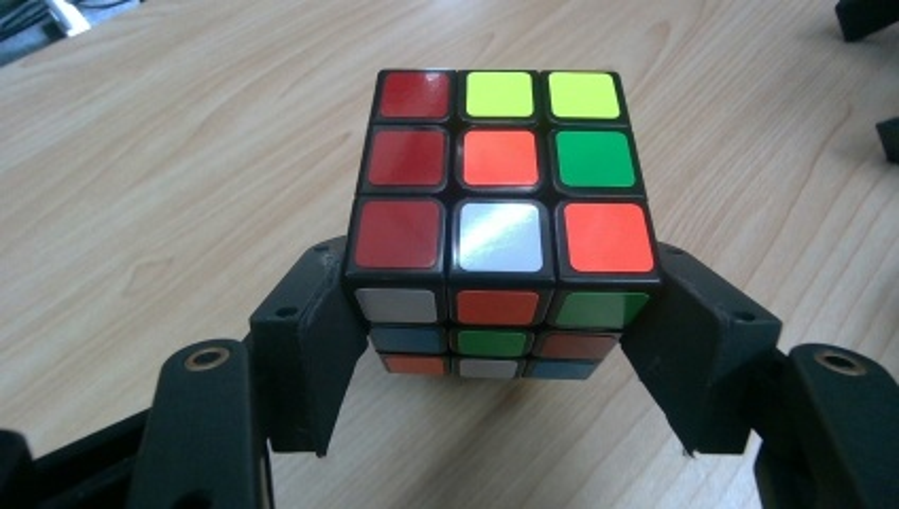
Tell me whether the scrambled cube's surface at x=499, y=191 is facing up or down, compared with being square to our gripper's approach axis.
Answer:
Up
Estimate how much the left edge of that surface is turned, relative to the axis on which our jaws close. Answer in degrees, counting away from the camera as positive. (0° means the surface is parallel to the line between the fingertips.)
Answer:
1
